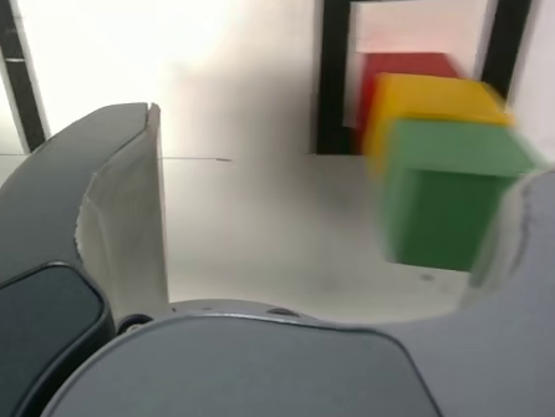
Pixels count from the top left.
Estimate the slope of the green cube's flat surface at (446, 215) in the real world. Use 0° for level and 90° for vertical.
4°.
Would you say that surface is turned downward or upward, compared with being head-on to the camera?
Down.
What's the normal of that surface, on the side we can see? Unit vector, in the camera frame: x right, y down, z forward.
(-0.07, 0.55, -0.83)
